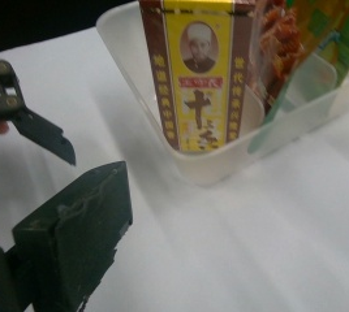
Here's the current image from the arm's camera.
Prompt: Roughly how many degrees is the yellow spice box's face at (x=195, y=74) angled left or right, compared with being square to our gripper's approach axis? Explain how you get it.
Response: Normal (right, down, forward): (-0.08, 0.78, -0.62)
Fingers: (0.20, -0.31, 0.93)
Result: 4° right.

